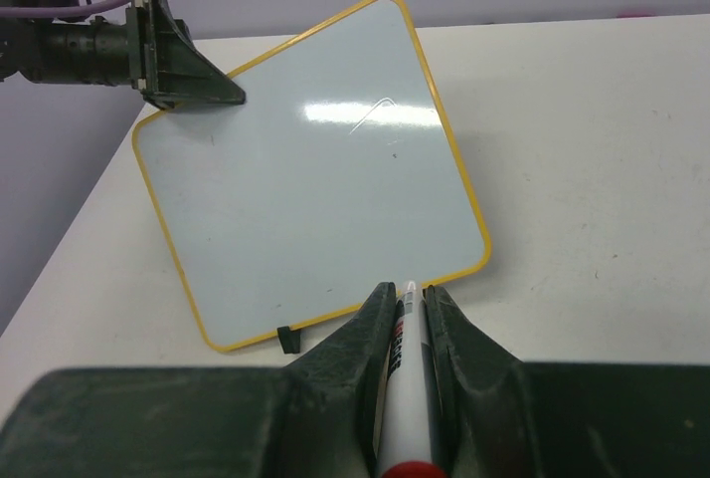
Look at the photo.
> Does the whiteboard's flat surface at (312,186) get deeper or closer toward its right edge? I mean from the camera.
closer
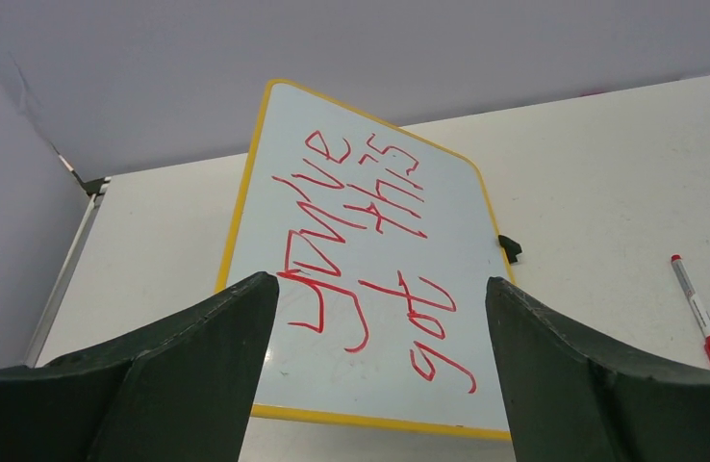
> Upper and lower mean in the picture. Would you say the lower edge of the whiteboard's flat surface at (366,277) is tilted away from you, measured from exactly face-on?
no
